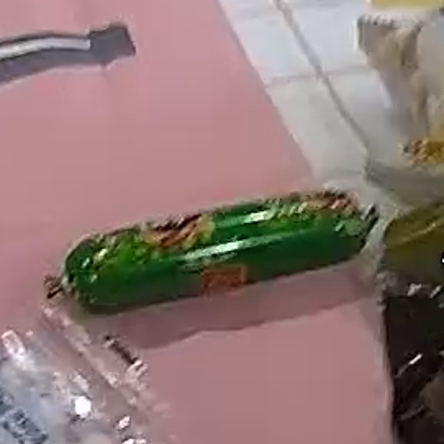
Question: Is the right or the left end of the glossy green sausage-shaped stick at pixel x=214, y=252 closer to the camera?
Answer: left

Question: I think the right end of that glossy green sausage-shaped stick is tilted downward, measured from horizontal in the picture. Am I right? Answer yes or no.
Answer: no

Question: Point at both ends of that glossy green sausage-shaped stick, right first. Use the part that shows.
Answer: x=375, y=220 and x=54, y=286

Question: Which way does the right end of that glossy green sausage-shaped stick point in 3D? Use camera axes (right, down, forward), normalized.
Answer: [0.95, -0.19, 0.25]

